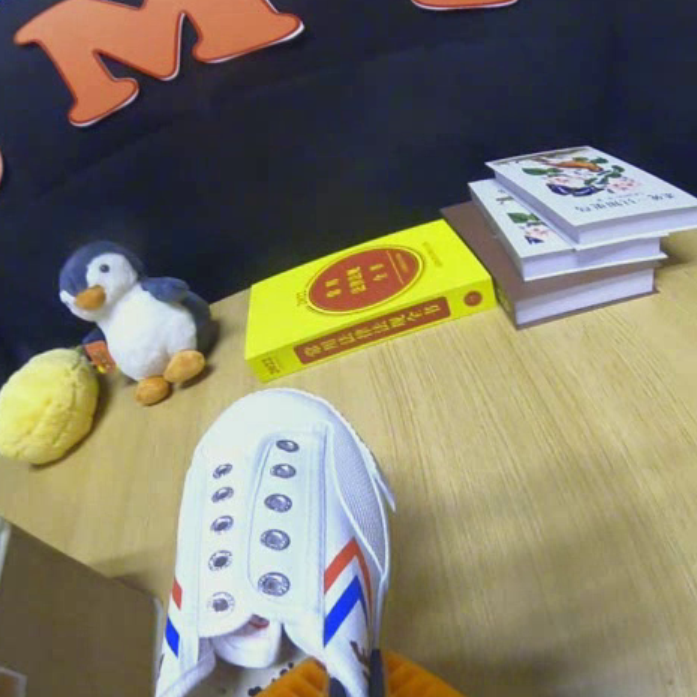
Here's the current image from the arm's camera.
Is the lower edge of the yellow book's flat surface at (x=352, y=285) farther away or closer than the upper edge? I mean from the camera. closer
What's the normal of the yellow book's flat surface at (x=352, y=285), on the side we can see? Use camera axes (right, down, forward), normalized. [-0.35, -0.73, -0.59]
